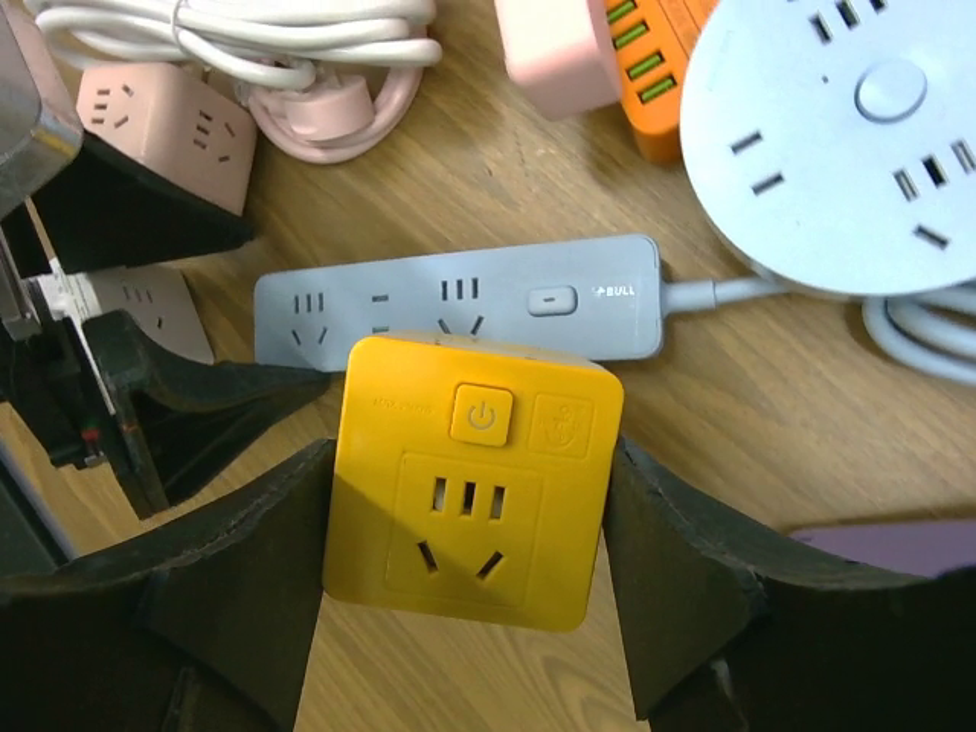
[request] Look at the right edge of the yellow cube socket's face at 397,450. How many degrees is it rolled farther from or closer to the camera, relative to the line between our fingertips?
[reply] 1° farther from the camera.
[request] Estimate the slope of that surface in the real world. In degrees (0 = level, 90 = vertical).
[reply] 21°.
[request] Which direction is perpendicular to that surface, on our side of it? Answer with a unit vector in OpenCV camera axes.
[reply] [0.00, 0.03, -1.00]
